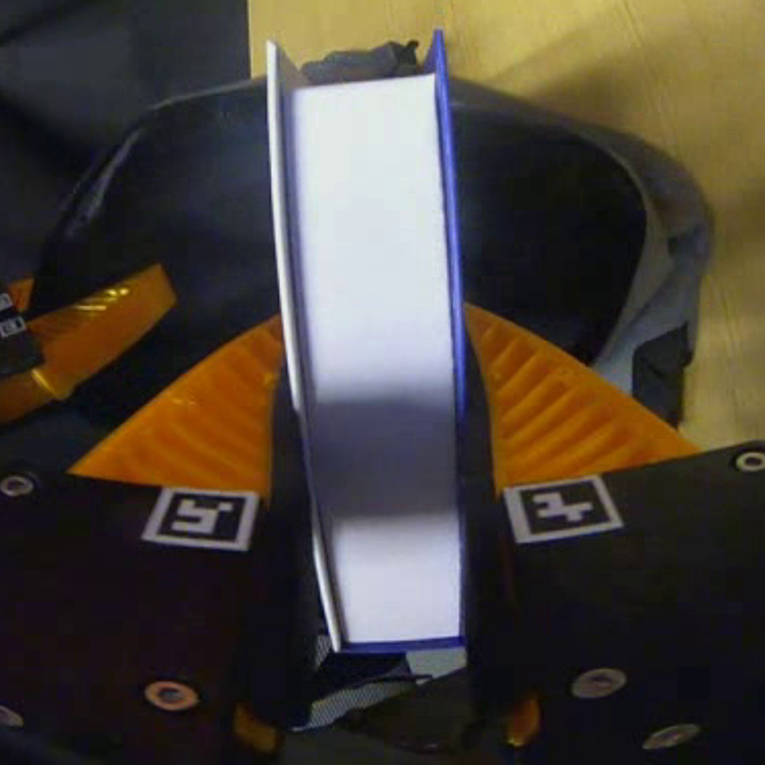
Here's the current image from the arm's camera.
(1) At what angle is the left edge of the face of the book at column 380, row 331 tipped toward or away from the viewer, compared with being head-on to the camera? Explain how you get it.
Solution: Normal (right, down, forward): x=-0.06, y=0.27, z=-0.96
Result: 3° away from the viewer
